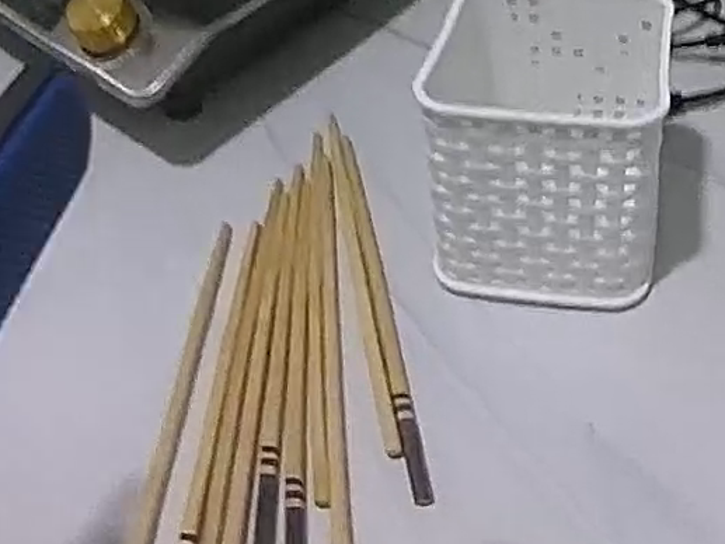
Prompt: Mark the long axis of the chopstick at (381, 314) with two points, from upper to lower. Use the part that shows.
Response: (343, 119) and (426, 504)

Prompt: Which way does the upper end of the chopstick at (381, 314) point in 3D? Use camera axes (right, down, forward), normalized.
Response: x=-0.13, y=-0.73, z=0.67

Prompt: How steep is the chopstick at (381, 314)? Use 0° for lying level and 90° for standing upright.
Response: 0 degrees.

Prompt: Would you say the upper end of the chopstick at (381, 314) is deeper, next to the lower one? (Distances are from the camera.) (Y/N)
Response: Y

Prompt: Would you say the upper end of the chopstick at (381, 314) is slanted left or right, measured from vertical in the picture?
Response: Left.

